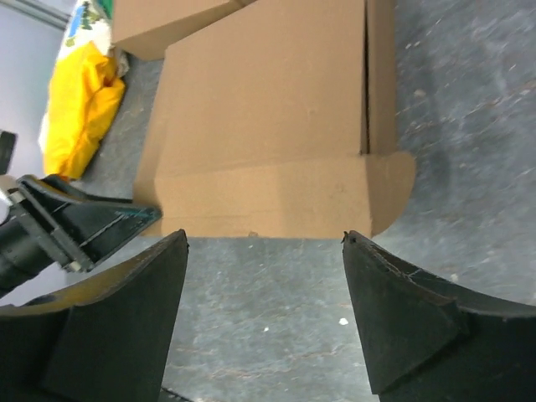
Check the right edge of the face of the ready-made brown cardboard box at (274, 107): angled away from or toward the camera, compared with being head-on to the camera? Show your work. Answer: Normal (right, down, forward): x=-0.55, y=-0.26, z=-0.79
Result: Toward
